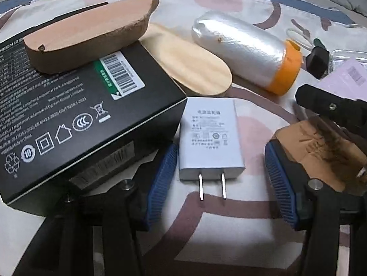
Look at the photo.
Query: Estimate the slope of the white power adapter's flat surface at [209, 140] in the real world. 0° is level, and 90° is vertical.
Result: 6 deg
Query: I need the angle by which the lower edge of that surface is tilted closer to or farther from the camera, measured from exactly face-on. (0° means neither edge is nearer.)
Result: closer by 25 deg
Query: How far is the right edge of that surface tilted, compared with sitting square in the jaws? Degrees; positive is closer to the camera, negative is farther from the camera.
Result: -7
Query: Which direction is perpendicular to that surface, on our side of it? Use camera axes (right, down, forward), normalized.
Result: (-0.01, -0.44, -0.90)
